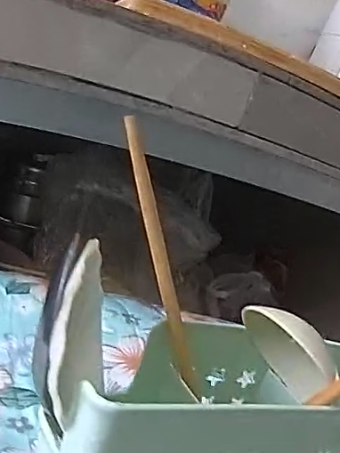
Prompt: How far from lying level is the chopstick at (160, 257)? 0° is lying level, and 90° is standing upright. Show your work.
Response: Ends: upper (128, 115); lower (192, 399)
Axis, lower to upper (right, down, forward): x=-0.21, y=-0.97, z=-0.08
Up: x=0.37, y=-0.90, z=-0.21
Result: 55°

